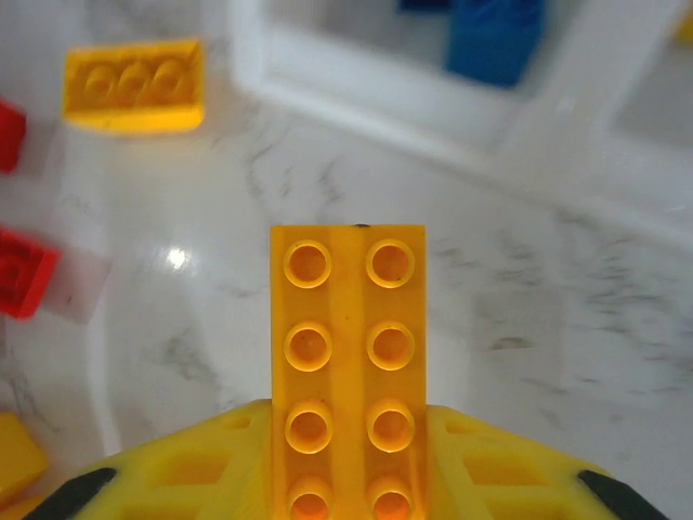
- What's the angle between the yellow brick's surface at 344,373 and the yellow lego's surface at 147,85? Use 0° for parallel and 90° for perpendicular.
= 11°
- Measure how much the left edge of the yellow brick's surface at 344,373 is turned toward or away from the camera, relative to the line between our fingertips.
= toward by 2°
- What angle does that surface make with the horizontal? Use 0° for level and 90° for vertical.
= 10°
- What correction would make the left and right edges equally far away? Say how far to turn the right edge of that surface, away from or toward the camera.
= turn it toward the camera by 1°
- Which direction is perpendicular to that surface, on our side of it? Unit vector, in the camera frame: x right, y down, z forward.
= (0.03, 0.00, -1.00)
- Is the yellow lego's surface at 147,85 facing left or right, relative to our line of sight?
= left
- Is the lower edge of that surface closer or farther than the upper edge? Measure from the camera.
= closer
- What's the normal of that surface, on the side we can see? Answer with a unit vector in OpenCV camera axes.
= (-0.14, -0.11, -0.98)
